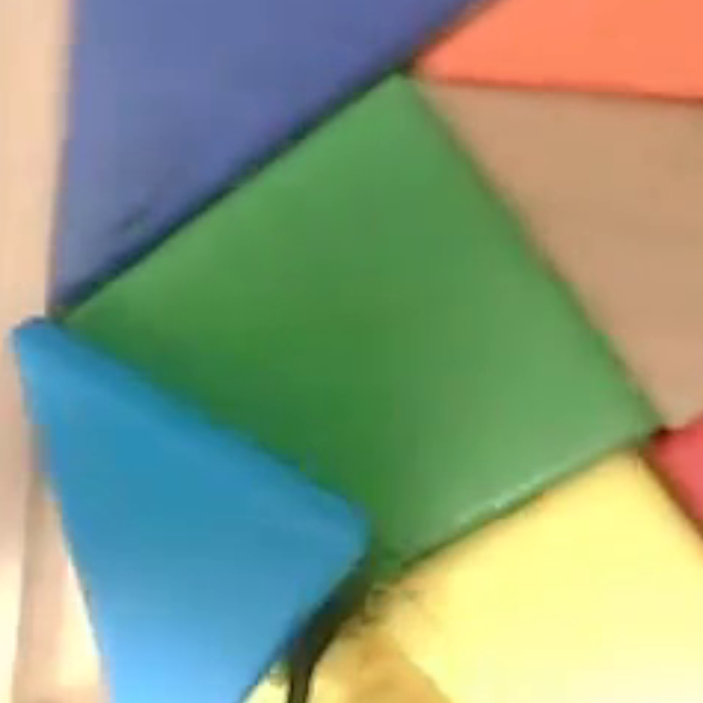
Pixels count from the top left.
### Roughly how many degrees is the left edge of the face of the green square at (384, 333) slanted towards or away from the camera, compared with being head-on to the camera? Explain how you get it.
Normal (right, down, forward): [-0.09, 0.21, -0.97]
Result: away by 4°

